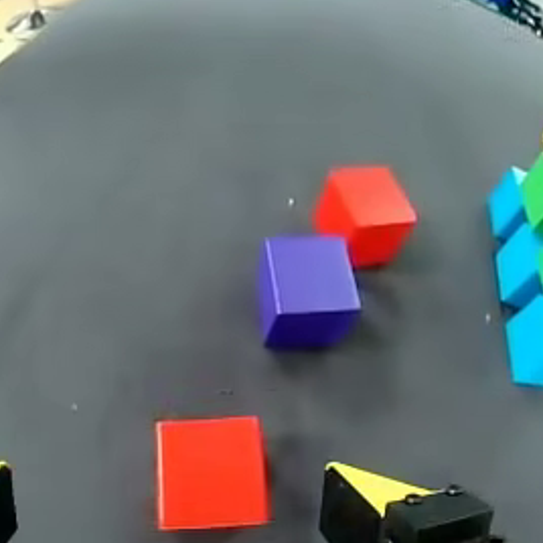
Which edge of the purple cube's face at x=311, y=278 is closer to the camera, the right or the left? The left edge
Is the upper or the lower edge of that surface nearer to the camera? The lower edge
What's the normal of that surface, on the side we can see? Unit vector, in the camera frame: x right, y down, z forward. [0.15, -0.52, -0.84]
